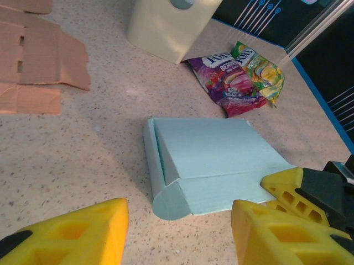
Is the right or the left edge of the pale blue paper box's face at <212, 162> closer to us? left
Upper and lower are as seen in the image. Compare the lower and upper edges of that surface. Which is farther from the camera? upper
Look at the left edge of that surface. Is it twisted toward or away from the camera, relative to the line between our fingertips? toward
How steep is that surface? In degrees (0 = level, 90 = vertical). 24 degrees
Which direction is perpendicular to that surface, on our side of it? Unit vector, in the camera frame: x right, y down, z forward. x=0.21, y=-0.81, z=-0.54
